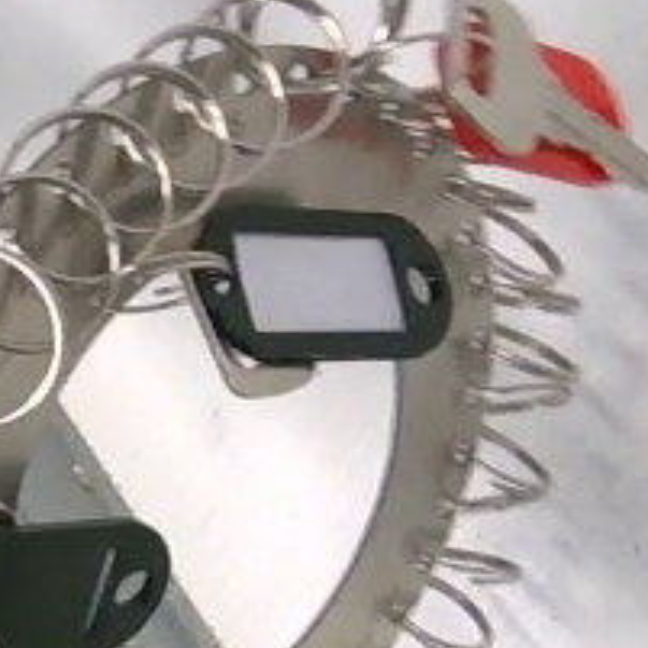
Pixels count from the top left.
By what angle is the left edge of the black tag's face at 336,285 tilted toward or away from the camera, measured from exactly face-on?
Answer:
toward by 44 deg
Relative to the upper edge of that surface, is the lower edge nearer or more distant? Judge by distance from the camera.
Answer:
nearer
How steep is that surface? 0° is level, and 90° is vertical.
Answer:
80 deg
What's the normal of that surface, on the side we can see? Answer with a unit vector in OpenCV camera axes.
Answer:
(0.67, -0.18, -0.72)
